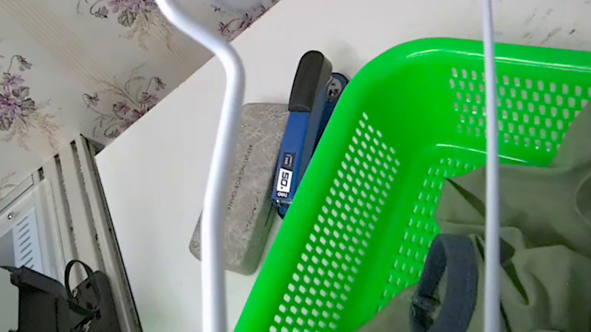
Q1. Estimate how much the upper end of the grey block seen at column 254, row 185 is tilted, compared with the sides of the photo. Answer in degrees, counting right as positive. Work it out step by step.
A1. Ends: upper column 263, row 101; lower column 244, row 274
Result: 6

